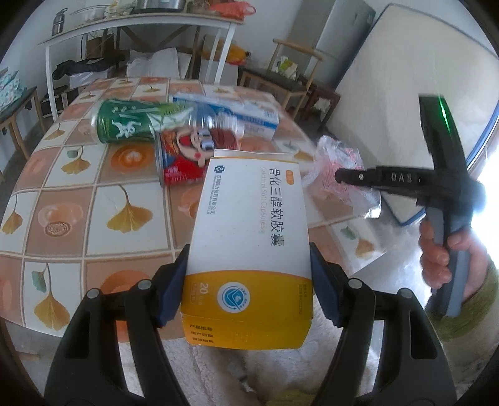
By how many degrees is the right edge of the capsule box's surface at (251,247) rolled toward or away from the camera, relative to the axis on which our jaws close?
1 degree away from the camera.

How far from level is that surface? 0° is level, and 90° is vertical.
15 degrees.

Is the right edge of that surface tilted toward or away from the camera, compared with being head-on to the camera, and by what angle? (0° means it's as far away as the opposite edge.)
3 degrees away from the camera.

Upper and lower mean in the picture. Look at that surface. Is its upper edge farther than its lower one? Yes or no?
Yes.

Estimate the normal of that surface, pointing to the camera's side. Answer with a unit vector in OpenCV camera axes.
x=0.03, y=-0.59, z=-0.81

